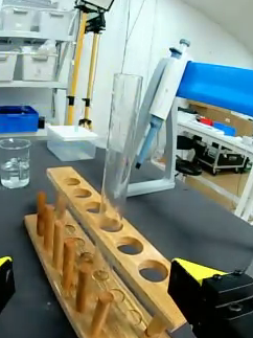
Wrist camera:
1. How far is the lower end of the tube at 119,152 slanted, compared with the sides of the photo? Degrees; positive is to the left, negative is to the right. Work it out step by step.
Ends: lower 108,230; upper 128,74
Result: 7
